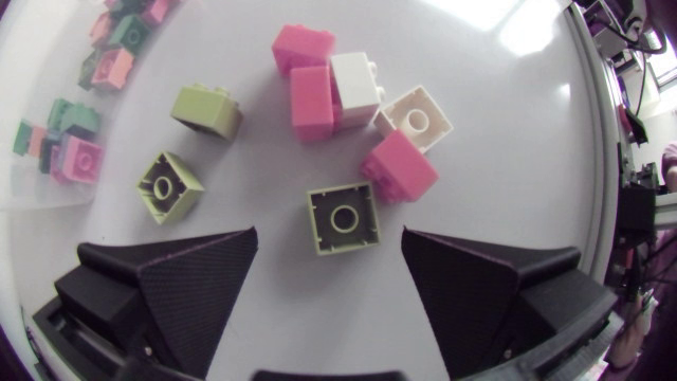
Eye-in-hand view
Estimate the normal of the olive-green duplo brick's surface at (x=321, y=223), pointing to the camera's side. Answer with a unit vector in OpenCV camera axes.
[0.06, -0.02, -1.00]
